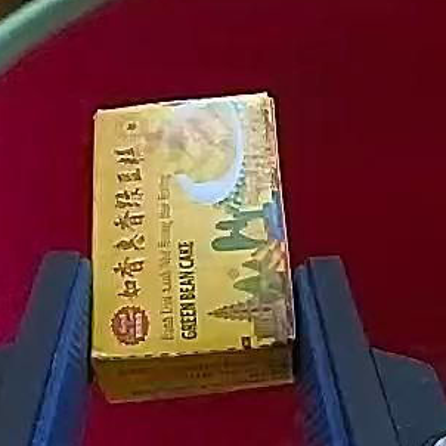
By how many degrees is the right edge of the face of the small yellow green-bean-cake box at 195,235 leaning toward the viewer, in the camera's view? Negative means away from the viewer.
8

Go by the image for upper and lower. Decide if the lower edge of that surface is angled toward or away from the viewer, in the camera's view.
Toward the viewer

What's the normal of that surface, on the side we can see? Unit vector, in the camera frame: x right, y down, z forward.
(-0.10, -0.52, -0.85)

